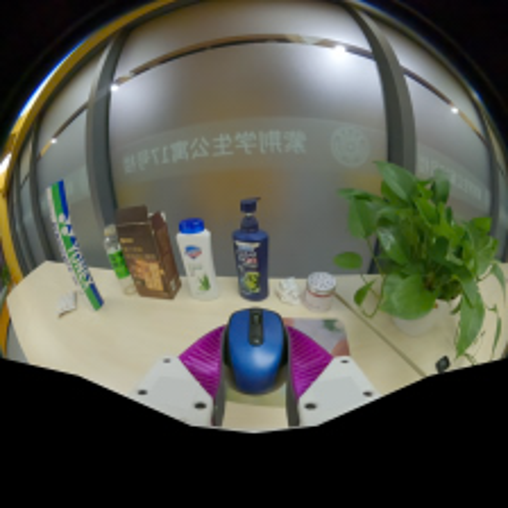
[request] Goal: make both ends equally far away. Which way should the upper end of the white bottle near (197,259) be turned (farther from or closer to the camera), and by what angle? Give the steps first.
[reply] Ends: upper (190,219); lower (206,299)
Axis, lower to upper (right, down, forward): (-0.05, -0.89, -0.46)
Result: Turn it farther from the camera by 28°.
